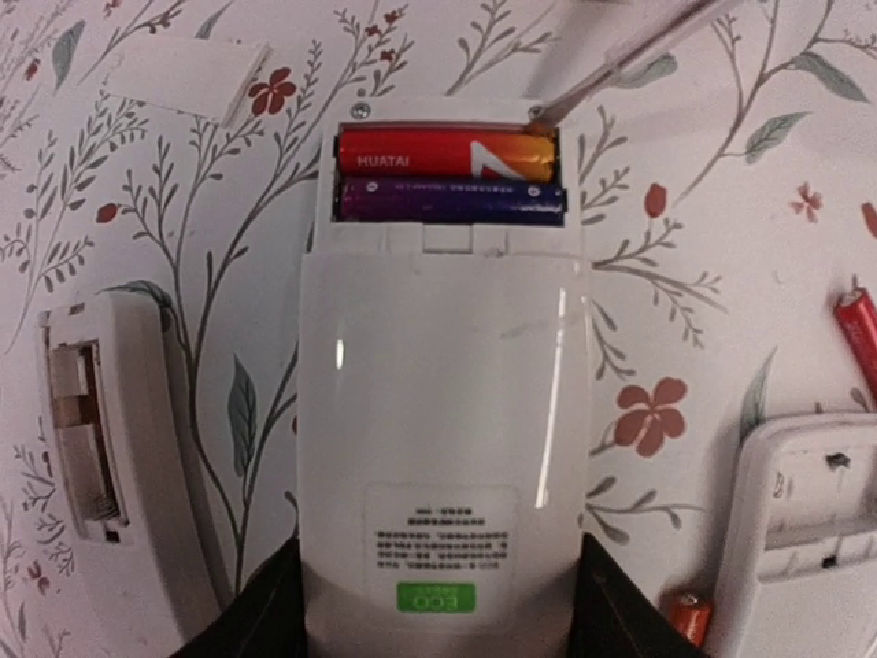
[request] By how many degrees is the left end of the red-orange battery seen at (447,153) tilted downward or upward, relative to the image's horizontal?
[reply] 2 degrees upward
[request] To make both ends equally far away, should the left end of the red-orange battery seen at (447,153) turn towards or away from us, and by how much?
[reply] 0 degrees
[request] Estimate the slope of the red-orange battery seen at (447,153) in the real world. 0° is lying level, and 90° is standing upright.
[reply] 6 degrees
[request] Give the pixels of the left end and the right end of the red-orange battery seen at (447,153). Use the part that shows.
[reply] (339,152) and (555,159)
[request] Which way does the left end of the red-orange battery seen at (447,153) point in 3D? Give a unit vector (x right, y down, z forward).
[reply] [-1.00, -0.03, 0.01]
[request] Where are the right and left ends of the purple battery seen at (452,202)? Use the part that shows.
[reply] (564,208) and (340,200)
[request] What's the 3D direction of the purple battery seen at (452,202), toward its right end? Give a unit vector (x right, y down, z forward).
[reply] [1.00, 0.04, -0.03]
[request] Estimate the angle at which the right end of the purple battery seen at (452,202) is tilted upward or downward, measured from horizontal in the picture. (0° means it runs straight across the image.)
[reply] 2 degrees downward
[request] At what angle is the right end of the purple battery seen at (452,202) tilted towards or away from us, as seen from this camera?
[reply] 0 degrees
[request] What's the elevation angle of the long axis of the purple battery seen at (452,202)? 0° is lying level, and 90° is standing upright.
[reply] 5 degrees
